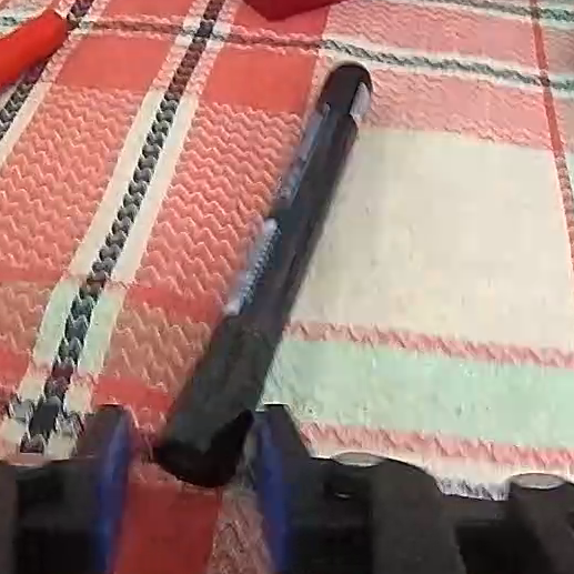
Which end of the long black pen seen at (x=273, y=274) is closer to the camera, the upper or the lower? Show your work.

Ends: upper (x=359, y=65); lower (x=183, y=481)
Axis, lower to upper (right, down, forward): x=0.27, y=-0.67, z=0.69
Result: lower

